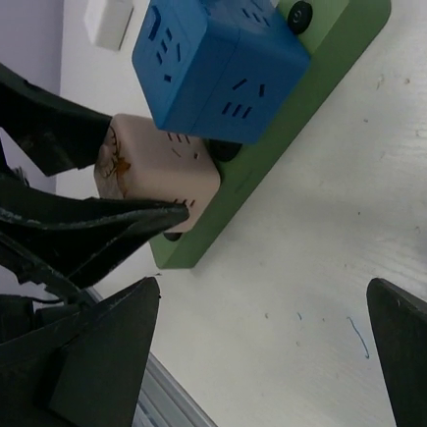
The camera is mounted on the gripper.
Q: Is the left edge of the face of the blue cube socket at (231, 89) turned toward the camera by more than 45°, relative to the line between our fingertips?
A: No.
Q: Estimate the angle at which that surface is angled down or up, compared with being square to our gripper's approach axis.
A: 15° down.
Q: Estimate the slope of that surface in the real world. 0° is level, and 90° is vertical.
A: 89°.
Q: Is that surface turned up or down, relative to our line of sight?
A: Down.
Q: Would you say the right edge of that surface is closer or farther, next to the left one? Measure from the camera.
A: Farther.
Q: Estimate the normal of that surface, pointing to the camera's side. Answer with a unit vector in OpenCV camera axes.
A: x=0.29, y=0.82, z=-0.49
